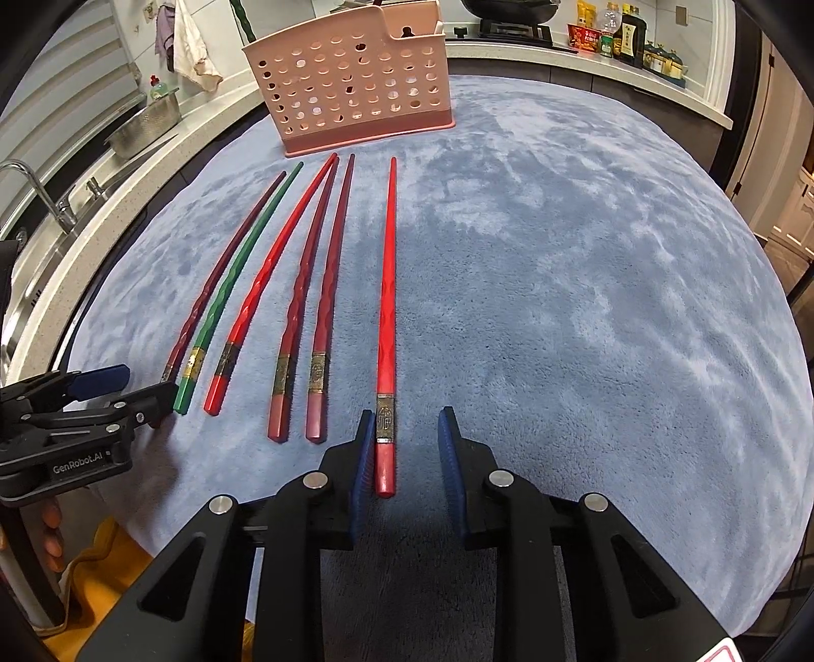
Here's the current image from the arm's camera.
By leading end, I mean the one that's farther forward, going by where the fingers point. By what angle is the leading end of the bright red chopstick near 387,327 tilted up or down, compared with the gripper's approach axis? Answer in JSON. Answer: {"direction": "up", "degrees": 44}
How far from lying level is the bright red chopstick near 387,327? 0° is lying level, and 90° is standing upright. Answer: 1 degree
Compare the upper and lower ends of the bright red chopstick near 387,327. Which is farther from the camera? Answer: upper
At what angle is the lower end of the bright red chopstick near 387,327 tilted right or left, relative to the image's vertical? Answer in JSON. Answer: {"direction": "left", "degrees": 1}
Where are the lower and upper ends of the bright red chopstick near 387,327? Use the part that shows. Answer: 385,497 and 393,157
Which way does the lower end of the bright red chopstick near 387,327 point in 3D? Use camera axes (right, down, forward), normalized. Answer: x=0.02, y=0.83, z=-0.55
